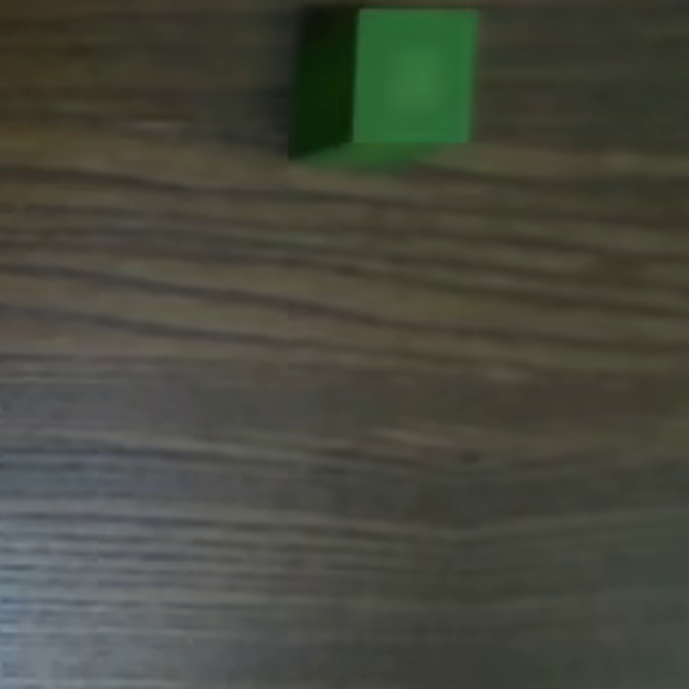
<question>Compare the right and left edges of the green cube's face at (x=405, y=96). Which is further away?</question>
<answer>right</answer>
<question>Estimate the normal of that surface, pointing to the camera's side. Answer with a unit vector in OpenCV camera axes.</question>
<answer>[0.52, 0.00, -0.86]</answer>
